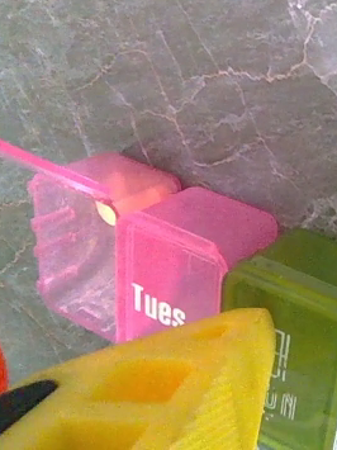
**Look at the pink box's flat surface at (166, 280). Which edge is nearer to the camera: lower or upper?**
the upper edge

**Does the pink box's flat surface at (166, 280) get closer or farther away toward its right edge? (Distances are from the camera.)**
closer

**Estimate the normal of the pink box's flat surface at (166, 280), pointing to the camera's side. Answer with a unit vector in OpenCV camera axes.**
(-0.68, 0.34, -0.65)

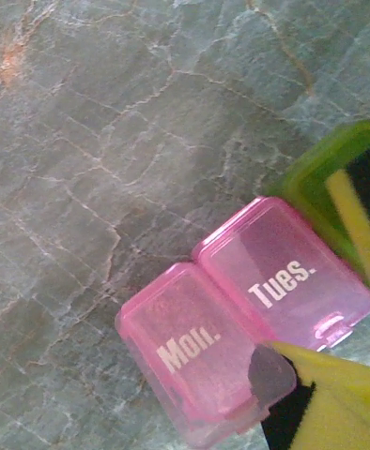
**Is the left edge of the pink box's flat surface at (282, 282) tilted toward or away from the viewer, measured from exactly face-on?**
toward the viewer

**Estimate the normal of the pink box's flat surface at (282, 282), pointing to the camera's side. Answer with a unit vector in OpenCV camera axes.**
(0.11, -0.04, -0.99)

